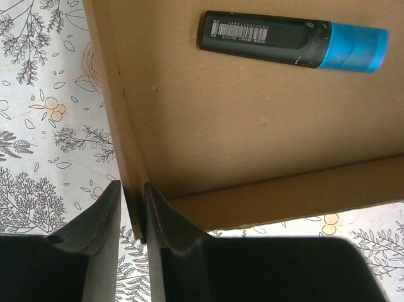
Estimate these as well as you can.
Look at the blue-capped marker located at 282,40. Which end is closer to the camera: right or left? Left.
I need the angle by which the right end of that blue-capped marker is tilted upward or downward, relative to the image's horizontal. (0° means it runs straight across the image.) 8° down.
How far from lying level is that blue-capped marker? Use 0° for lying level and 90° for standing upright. 3°.
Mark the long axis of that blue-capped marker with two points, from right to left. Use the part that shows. 386,54 and 200,28
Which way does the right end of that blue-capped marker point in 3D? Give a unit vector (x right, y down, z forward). x=0.98, y=0.20, z=0.10
